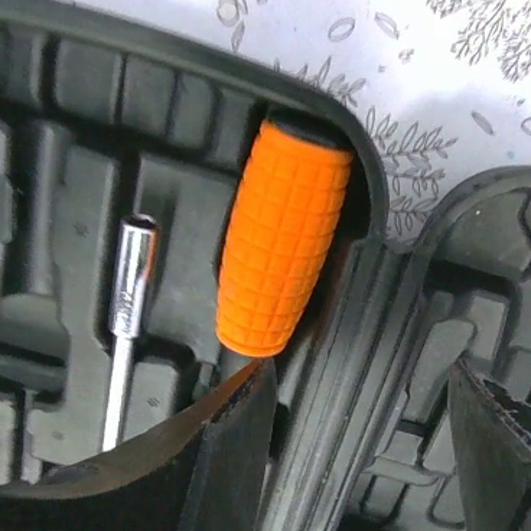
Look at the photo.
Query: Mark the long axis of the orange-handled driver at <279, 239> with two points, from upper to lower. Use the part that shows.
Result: <311, 120> and <249, 356>
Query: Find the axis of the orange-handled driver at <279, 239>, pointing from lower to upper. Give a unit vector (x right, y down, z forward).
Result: x=0.22, y=-0.87, z=-0.44
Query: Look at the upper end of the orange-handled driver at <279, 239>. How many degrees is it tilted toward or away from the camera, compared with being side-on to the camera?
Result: 24° toward the camera.
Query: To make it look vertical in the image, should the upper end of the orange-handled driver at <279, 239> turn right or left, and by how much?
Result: Turn it 15° left.
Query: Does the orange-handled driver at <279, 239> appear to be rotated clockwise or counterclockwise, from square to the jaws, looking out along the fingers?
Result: Clockwise.
